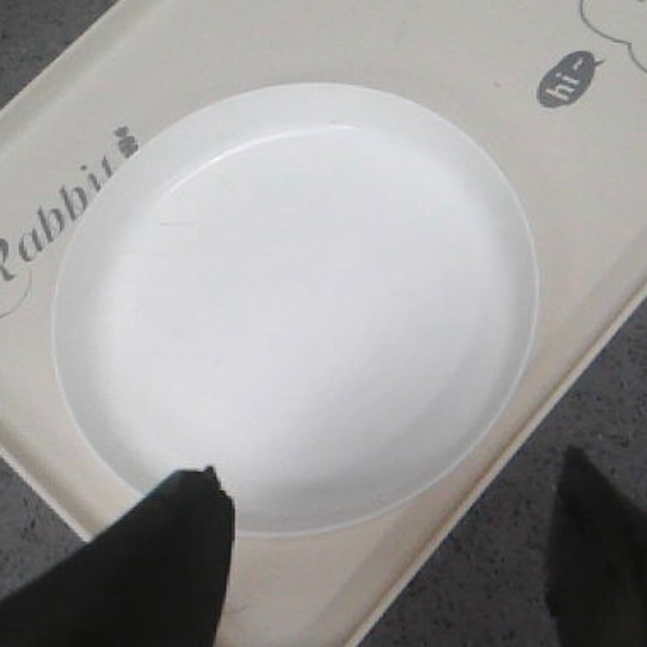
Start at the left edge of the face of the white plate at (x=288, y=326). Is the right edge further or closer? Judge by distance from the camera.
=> closer
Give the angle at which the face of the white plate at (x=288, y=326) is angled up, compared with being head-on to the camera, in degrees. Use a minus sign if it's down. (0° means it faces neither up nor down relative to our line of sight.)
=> 22
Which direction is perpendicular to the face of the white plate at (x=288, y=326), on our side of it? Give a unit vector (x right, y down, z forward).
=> (-0.17, -0.37, -0.91)
